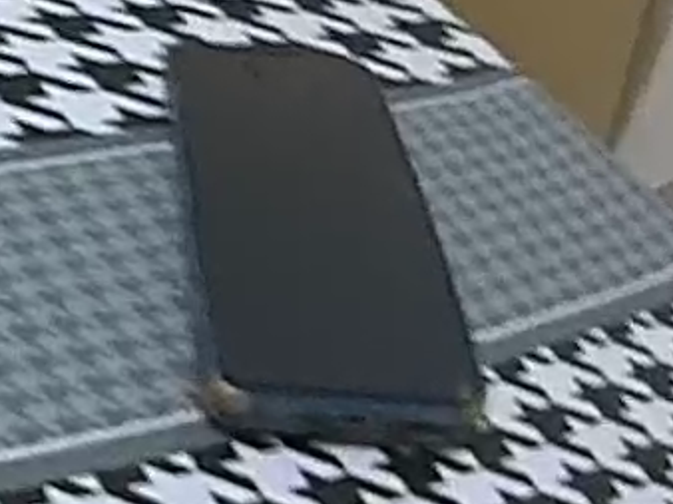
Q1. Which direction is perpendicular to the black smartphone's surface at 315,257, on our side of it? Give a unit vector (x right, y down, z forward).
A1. (0.26, -0.78, -0.58)

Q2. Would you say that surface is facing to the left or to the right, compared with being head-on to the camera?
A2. Right.

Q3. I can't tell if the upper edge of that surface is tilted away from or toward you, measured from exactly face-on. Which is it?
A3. Away.

